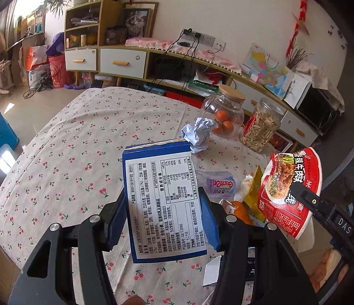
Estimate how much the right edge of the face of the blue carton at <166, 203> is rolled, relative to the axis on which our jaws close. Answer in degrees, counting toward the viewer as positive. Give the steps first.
Normal (right, down, forward): [0.07, -0.39, -0.92]
Line between the fingertips: [0.99, 0.01, 0.11]
Result: 2
